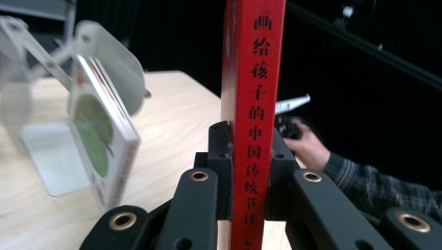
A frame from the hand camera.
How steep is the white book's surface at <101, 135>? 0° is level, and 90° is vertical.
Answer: 90°
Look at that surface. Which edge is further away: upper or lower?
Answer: Lower
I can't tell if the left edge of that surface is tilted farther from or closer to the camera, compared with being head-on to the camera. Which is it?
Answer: Farther
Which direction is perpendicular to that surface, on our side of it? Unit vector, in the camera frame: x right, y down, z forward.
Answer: (-0.69, 0.08, -0.72)
